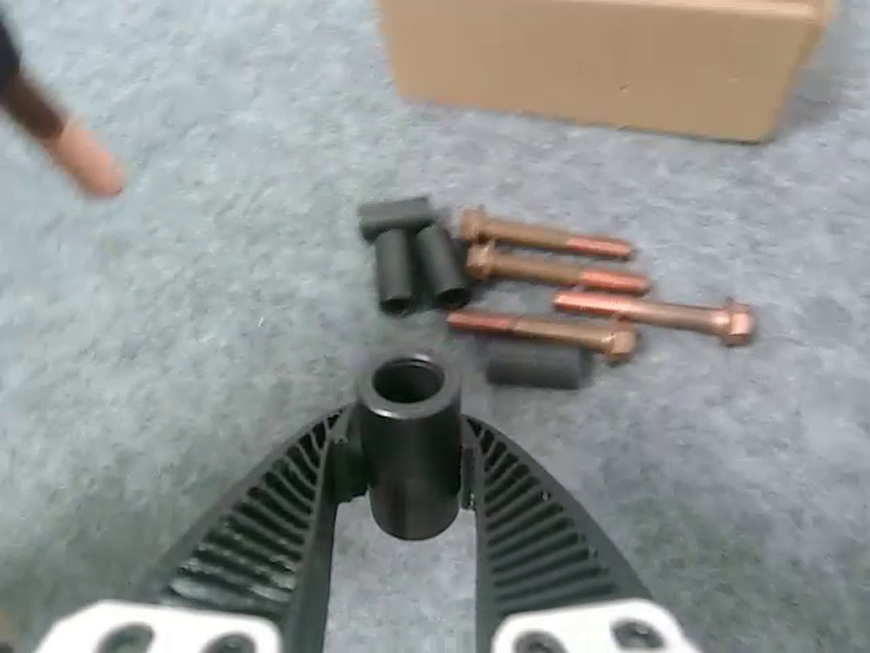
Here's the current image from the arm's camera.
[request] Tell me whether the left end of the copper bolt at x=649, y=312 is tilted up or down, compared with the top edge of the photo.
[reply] Up.
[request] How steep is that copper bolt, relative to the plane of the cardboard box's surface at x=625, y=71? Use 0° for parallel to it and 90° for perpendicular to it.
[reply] 1°.
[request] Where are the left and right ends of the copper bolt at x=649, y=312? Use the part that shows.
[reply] x=554, y=297 and x=754, y=327
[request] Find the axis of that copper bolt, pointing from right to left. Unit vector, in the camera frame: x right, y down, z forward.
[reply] (-0.94, -0.17, 0.30)
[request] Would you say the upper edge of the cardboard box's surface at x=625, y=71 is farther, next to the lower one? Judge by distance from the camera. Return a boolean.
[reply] False
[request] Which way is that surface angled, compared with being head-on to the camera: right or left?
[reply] Left.
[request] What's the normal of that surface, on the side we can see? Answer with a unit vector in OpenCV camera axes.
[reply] (-0.31, 0.85, -0.42)
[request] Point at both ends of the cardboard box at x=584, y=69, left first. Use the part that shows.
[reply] x=378, y=56 and x=814, y=83
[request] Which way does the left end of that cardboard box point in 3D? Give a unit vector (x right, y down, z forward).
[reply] (-0.93, -0.18, 0.31)
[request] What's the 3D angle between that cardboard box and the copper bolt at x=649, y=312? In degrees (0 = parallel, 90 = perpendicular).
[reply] 1°.
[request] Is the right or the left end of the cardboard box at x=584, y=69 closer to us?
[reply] The right end.
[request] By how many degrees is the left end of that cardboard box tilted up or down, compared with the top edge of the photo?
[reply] 4° up.
